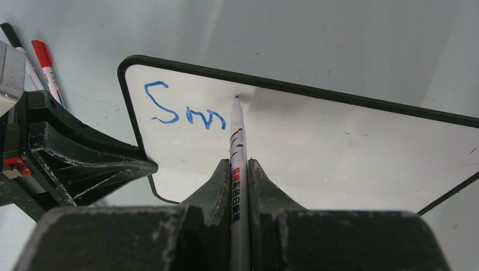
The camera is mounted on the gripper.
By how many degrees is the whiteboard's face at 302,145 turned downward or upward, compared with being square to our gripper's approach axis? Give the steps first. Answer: Normal (right, down, forward): [-0.17, 0.68, -0.71]
Fingers: [0.01, -0.77, 0.64]
Result: Upward by 7 degrees.
